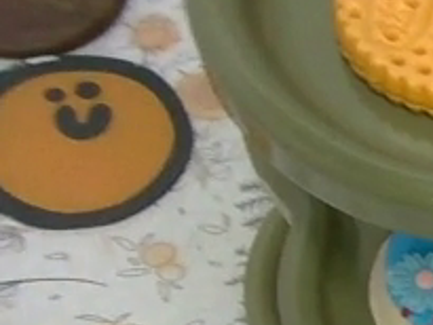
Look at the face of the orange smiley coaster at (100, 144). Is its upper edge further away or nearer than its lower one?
Further away
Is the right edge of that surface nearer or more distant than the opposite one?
Nearer
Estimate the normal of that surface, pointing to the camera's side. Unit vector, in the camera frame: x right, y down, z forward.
x=-0.19, y=-0.51, z=-0.84
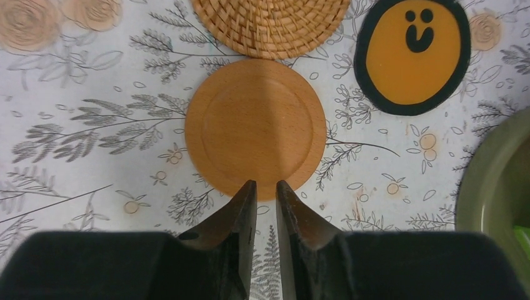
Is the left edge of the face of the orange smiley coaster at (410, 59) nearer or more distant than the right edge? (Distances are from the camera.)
Nearer
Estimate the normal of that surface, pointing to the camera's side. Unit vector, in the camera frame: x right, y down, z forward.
x=0.10, y=0.06, z=-0.99
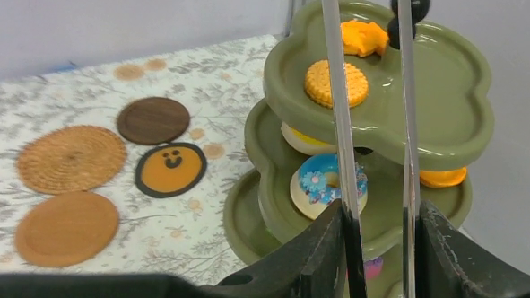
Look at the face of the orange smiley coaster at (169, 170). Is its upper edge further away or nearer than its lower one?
Further away
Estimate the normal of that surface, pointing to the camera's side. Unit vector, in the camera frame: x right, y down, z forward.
x=0.02, y=-0.65, z=-0.76
